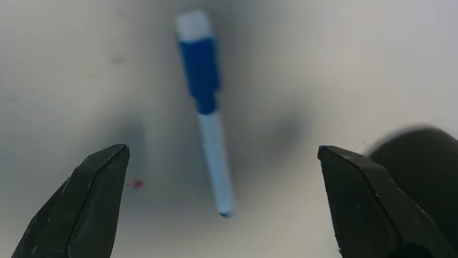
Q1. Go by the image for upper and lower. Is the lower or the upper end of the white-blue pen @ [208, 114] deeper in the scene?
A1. The lower end

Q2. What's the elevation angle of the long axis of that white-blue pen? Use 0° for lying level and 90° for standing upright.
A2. 2°

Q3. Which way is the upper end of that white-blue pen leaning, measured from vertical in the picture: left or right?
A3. Left

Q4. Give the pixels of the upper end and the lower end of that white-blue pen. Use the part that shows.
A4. [191, 11] and [225, 216]

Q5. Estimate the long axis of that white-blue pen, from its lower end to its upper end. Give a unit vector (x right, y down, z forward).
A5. [-0.09, -0.73, -0.67]

